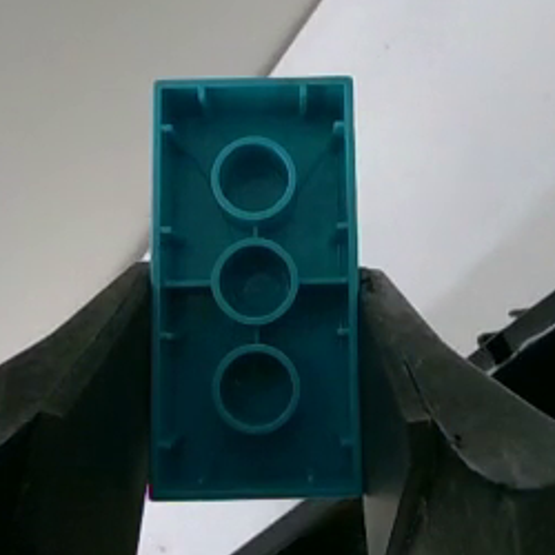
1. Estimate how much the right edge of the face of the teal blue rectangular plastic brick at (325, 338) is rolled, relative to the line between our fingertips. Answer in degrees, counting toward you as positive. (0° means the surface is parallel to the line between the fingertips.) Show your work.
Normal (right, down, forward): [0.02, -0.15, -0.99]
Line between the fingertips: [1.00, 0.00, -0.02]
Result: -2
